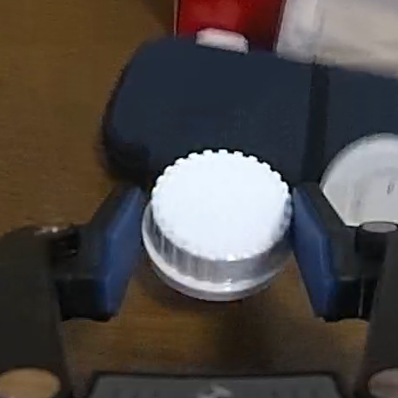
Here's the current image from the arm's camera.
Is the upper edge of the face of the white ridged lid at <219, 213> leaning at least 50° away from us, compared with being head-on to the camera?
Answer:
nope
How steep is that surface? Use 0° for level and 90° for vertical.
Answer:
11°
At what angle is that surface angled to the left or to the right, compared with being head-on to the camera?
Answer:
4° right
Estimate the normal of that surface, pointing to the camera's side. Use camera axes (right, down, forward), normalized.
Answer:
[0.03, -0.59, -0.81]
